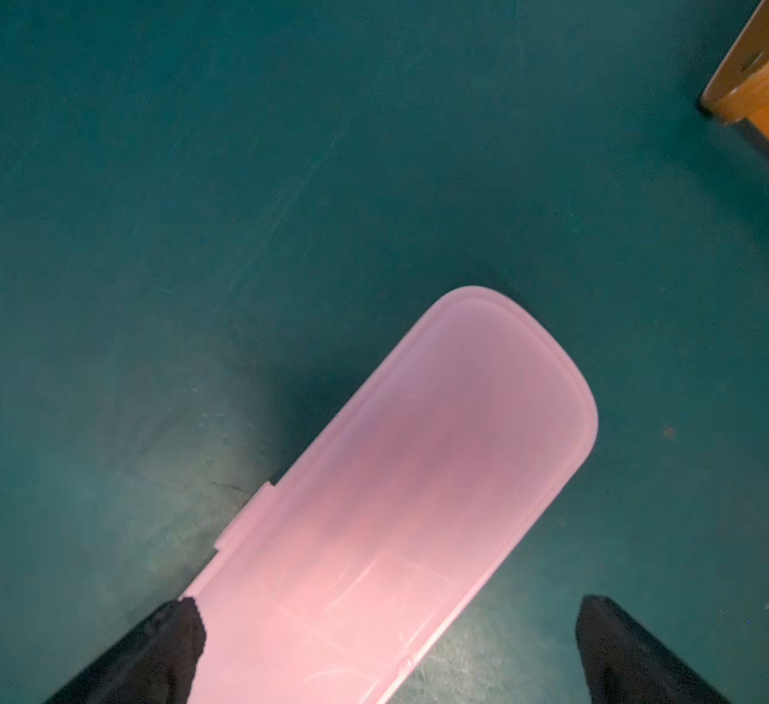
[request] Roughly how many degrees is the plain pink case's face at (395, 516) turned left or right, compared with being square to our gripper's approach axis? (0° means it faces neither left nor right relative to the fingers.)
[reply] Right by 7°
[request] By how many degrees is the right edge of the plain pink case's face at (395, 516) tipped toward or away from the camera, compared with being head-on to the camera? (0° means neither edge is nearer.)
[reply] Away by 7°
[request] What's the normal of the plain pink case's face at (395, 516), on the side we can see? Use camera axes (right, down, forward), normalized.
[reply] x=0.09, y=-0.01, z=-1.00
